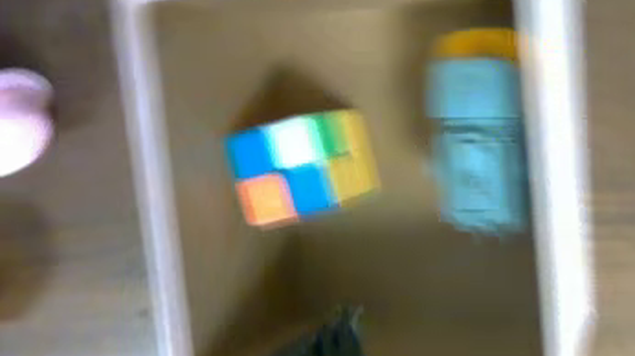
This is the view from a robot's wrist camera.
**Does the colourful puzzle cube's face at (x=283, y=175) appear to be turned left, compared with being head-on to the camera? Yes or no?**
Yes

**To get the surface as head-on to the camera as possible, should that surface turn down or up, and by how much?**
Turn it up by 10°

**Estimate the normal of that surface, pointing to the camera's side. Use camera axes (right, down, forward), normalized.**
x=-0.45, y=0.15, z=-0.88

